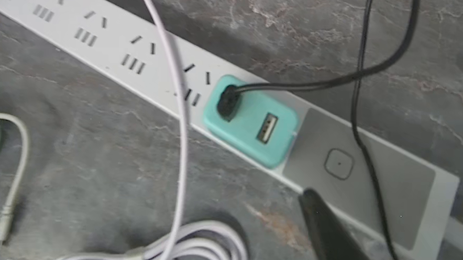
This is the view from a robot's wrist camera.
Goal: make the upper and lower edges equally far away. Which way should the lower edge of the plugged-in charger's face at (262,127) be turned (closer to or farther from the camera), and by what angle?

Turn it 14° farther from the camera.

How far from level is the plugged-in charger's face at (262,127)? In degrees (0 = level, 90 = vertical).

12°.

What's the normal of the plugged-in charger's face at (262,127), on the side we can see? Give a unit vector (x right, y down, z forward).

(-0.01, -0.24, -0.97)

